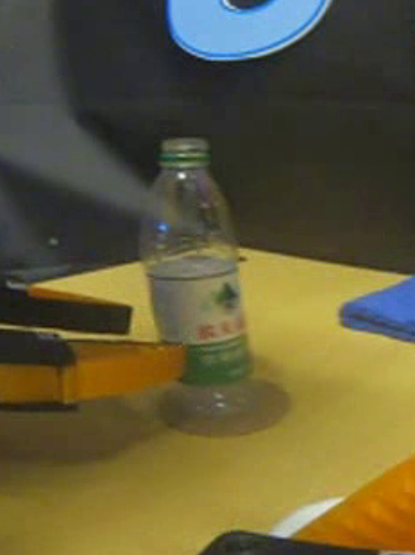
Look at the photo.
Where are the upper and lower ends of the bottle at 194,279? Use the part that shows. 177,138 and 230,418
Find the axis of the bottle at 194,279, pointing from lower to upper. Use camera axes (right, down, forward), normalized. x=-0.15, y=-0.97, z=-0.20
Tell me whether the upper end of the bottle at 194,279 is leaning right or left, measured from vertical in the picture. Left
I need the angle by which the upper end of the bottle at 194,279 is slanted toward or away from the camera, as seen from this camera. Toward by 13 deg
